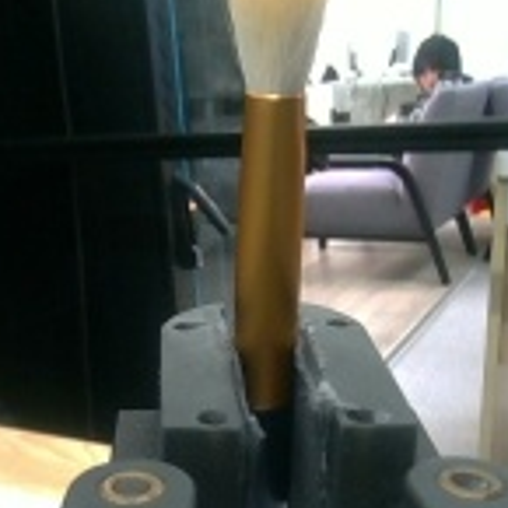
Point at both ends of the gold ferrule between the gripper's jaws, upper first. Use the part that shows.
column 277, row 96 and column 264, row 408
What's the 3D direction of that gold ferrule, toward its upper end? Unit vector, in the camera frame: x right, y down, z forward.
[0.03, -1.00, -0.08]
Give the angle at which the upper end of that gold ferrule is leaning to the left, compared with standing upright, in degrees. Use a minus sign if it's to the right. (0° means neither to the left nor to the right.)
-5
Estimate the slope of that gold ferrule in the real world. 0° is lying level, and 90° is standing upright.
81°
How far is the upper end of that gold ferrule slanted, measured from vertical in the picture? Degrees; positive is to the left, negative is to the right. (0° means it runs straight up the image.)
-2
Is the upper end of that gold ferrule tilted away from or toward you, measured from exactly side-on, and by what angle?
5° toward me
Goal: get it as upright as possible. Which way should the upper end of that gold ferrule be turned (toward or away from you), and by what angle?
Turn it 7° toward me
